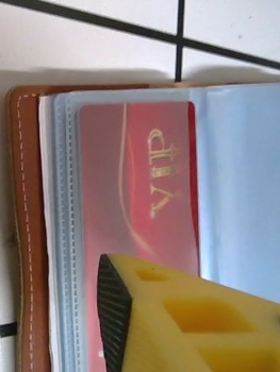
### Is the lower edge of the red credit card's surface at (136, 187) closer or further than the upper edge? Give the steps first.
Normal (right, down, forward): (0.69, 0.11, -0.72)
Result: Further

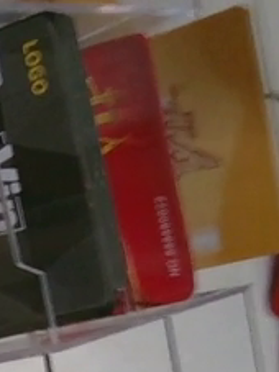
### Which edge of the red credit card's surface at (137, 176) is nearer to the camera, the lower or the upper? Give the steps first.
Normal (right, down, forward): (0.36, -0.17, -0.91)
Result: The lower edge

